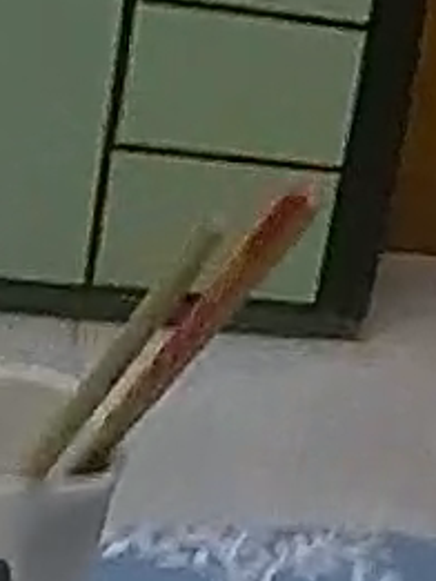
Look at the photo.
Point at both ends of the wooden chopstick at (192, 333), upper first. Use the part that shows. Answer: (310, 190) and (72, 474)
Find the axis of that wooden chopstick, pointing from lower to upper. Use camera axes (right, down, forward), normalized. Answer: [0.58, -0.70, -0.41]
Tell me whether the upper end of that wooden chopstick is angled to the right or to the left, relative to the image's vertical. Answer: To the right.
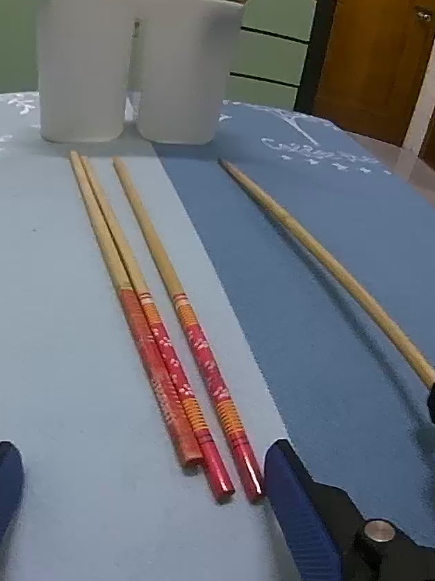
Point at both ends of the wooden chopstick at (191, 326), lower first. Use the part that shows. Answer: (262, 499) and (114, 156)
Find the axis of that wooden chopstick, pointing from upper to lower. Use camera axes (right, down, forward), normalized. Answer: [0.35, 0.64, -0.69]
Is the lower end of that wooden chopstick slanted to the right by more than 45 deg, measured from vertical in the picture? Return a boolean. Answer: False
